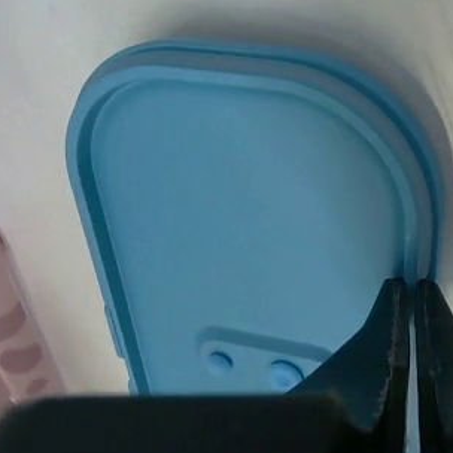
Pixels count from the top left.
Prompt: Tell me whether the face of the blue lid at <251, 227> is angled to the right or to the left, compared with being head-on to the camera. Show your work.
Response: Normal (right, down, forward): (-0.54, 0.46, -0.71)
Result: Left.

